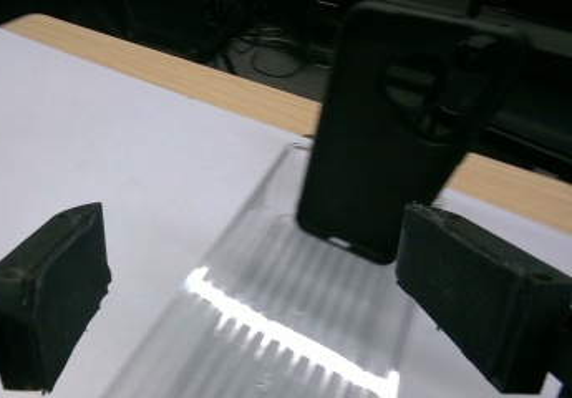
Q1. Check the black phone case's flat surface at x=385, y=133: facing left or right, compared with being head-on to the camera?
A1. left

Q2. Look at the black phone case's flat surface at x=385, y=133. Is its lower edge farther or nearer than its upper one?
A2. farther

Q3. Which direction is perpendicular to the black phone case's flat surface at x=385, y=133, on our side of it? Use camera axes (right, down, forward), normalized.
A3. [-0.36, 0.63, -0.69]

